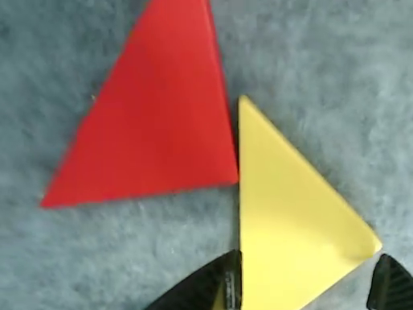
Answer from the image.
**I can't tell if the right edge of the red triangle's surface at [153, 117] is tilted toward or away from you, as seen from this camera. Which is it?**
toward

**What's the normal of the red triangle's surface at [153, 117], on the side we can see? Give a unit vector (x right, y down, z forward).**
[-0.21, 0.21, -0.95]

